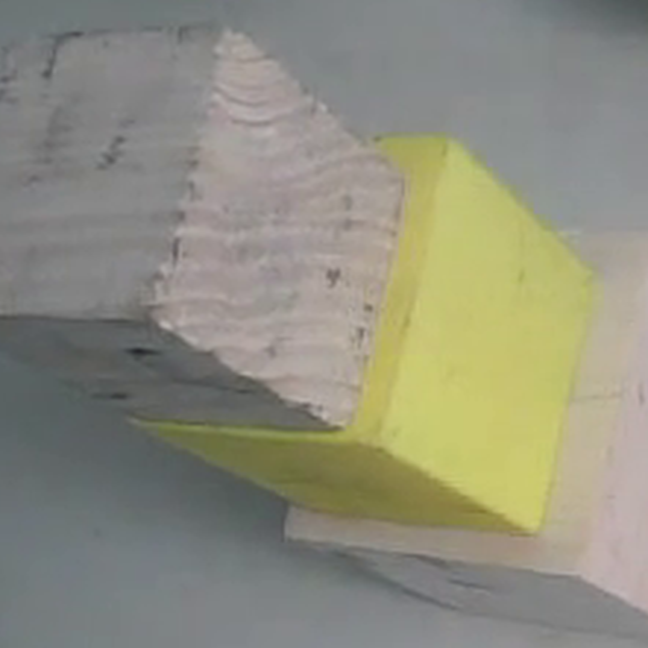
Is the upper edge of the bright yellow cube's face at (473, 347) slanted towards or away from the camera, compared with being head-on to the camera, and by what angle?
Towards by 3°.

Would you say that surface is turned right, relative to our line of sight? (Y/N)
Y

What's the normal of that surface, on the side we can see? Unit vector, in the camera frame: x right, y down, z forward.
x=0.76, y=0.02, z=-0.65

